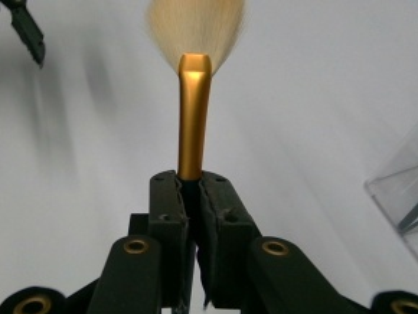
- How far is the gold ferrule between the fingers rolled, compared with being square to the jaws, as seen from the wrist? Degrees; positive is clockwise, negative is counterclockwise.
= 1
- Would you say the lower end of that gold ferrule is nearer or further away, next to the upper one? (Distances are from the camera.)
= Further away
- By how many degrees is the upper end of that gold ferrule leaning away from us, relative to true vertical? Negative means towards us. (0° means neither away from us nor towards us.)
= 34
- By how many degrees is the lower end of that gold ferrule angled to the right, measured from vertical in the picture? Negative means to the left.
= -4
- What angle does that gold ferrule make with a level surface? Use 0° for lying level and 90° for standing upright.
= 55°
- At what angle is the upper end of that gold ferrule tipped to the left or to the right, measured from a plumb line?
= 10° to the right
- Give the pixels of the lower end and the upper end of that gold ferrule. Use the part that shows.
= (189, 179) and (198, 54)
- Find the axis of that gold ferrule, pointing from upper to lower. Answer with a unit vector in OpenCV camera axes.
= [-0.09, 0.92, 0.38]
